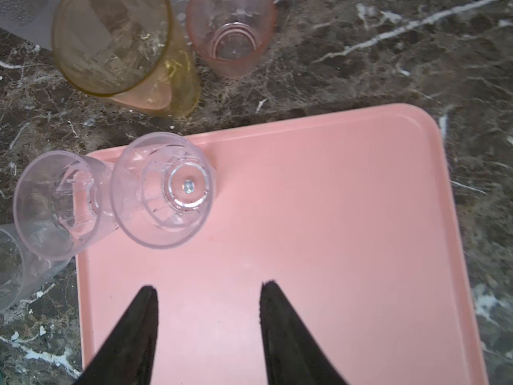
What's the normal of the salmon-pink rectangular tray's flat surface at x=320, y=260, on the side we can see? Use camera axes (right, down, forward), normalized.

[-0.01, 0.08, -1.00]

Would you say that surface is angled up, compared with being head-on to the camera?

Nope.

